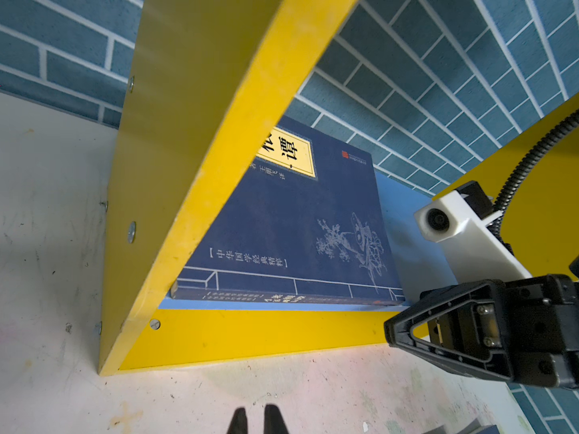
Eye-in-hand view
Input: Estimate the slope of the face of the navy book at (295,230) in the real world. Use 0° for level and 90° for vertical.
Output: 11°.
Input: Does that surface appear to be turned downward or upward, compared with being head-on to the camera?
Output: Up.
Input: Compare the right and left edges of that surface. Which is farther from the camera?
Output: Right.
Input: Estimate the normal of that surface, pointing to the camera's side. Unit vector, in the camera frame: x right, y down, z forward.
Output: (0.62, -0.44, -0.65)
